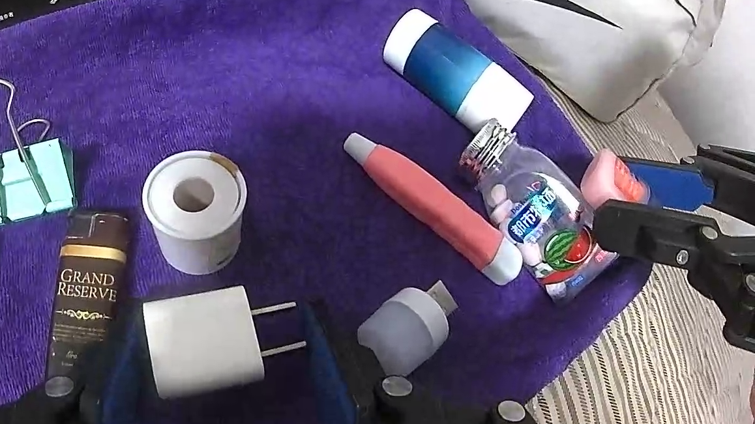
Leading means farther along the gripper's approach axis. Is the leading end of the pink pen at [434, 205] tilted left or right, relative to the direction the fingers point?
Left
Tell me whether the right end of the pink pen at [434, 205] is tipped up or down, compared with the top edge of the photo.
Down
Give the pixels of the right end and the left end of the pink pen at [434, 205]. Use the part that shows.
[516, 276] and [347, 138]
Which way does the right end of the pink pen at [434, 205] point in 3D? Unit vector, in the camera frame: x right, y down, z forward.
[0.79, 0.61, -0.04]
